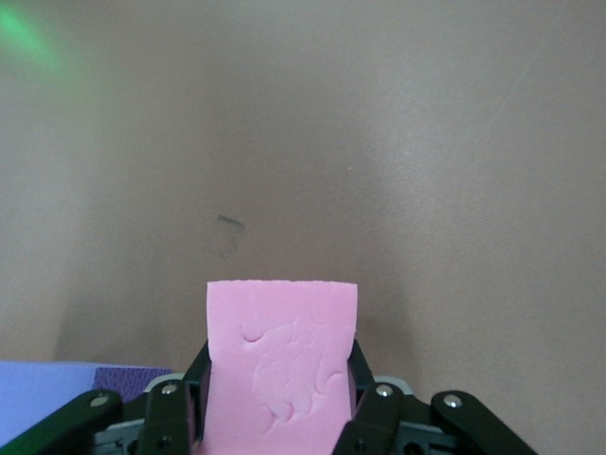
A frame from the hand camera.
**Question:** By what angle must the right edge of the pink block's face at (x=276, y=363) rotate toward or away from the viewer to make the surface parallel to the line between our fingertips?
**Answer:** turn it toward the viewer by 3 degrees

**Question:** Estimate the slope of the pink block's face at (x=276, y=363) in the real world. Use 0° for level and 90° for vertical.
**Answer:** 19 degrees

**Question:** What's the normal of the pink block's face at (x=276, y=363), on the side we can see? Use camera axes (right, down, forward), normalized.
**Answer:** [0.04, -0.16, -0.99]

